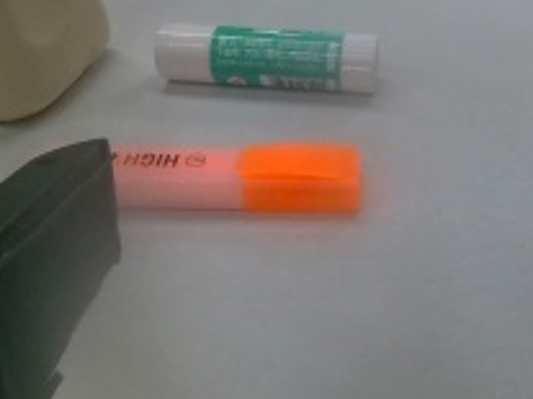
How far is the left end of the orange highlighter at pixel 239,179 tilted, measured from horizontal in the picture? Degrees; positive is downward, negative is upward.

0

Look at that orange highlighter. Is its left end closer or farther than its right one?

farther

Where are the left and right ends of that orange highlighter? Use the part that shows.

110,180 and 361,179

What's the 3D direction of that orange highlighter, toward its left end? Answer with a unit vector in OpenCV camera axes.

[-0.99, 0.00, 0.13]

